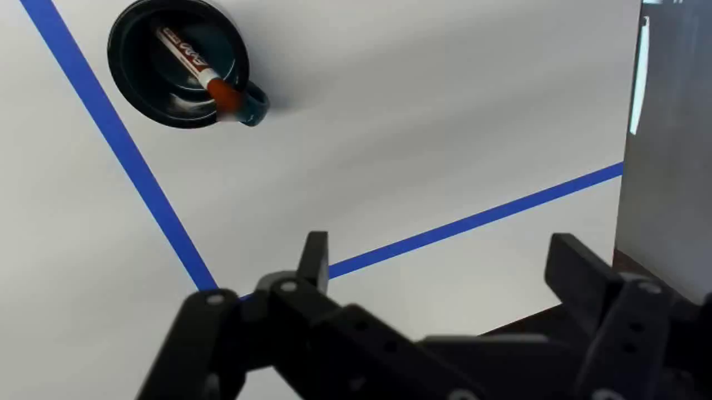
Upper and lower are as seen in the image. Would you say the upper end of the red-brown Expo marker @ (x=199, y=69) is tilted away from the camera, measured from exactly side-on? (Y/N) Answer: Y
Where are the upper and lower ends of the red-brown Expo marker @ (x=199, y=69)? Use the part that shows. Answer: (x=156, y=22) and (x=238, y=110)
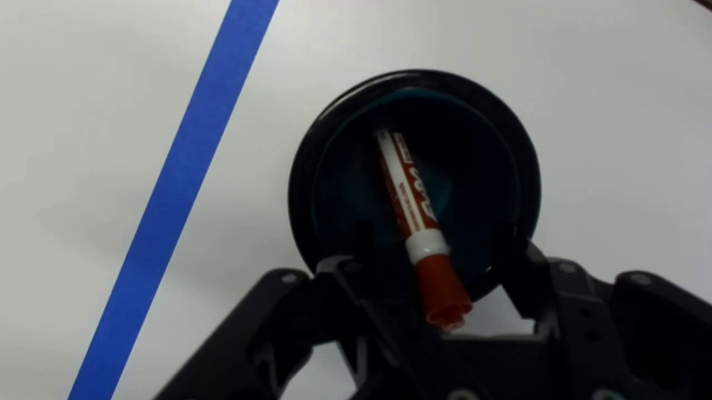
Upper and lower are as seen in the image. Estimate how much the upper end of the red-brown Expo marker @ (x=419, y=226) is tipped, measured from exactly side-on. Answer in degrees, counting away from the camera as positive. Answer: 32
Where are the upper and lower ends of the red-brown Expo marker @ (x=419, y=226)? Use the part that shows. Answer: (x=387, y=128) and (x=453, y=329)
